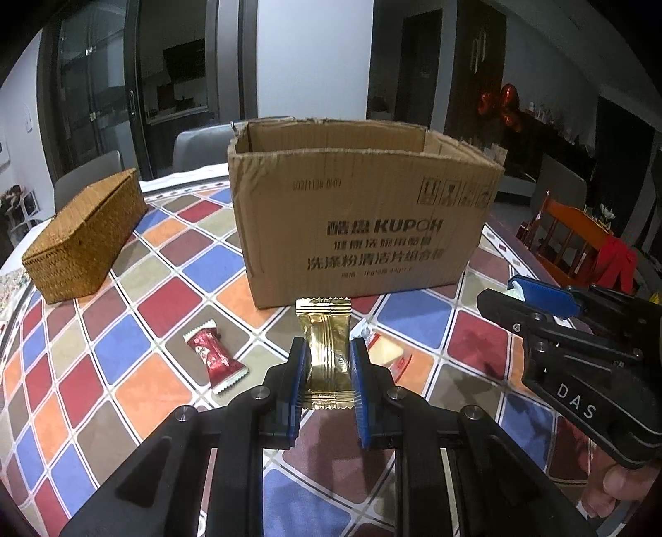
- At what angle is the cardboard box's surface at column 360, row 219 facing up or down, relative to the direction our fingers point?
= 31° down
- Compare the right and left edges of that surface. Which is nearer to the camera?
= left
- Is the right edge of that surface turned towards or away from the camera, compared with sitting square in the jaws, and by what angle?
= 10° away
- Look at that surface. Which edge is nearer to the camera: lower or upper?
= upper
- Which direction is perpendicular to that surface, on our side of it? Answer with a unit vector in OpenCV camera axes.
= (0.19, 0.68, -0.71)
